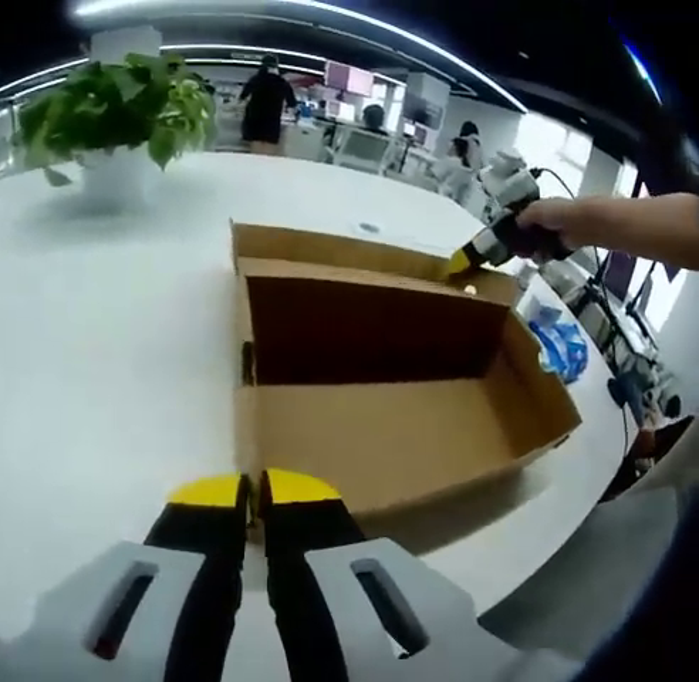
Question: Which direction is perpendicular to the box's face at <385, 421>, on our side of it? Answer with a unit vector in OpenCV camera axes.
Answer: x=0.30, y=-0.72, z=-0.63

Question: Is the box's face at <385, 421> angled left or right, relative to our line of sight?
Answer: right

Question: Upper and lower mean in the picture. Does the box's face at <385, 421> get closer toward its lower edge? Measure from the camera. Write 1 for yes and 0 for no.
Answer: 1

